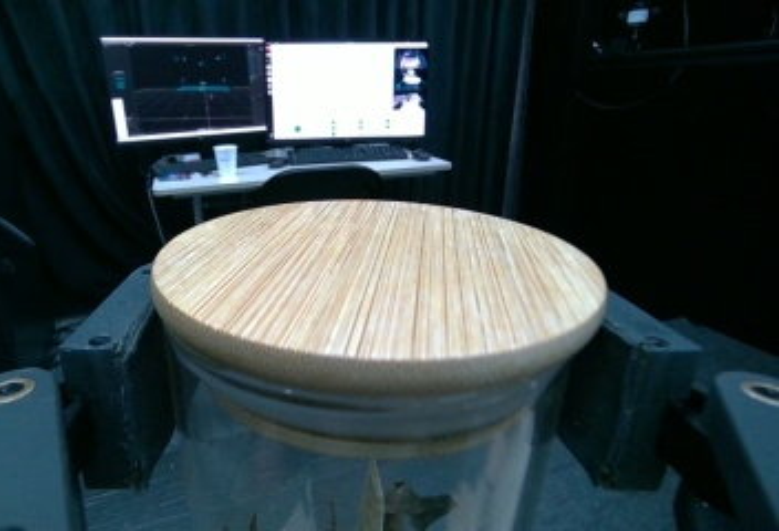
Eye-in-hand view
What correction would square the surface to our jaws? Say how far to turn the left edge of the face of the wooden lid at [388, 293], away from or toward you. turn it away from me by 1°
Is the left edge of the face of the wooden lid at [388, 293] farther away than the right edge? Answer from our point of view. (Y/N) N
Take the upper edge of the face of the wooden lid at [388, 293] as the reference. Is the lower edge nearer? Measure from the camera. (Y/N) Y
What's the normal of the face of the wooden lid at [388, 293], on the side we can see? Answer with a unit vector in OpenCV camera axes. x=0.08, y=-0.91, z=-0.41
